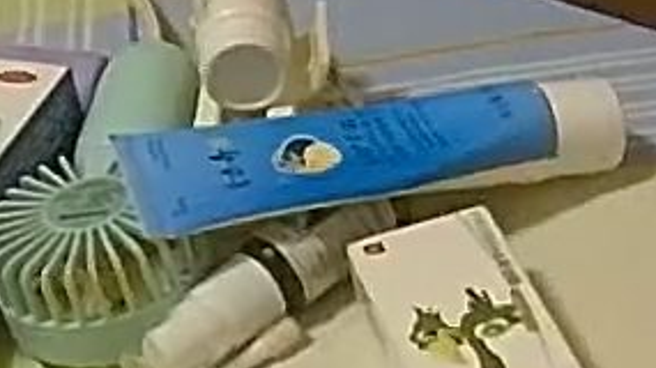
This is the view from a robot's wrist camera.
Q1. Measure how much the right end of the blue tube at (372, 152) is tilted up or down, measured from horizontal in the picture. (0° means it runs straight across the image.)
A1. 9° up.

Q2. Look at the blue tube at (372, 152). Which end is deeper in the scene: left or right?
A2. Right.

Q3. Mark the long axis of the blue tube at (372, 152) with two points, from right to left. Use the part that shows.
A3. (622, 115) and (122, 194)

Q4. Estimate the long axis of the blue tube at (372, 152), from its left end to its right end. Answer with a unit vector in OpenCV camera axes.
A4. x=0.98, y=-0.16, z=0.14

